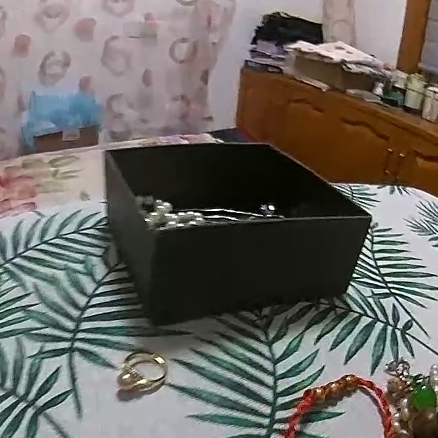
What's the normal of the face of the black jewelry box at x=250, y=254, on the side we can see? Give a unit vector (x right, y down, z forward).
(0.37, 0.47, -0.80)

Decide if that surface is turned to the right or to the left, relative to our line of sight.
To the right

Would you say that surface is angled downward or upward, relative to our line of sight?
Downward

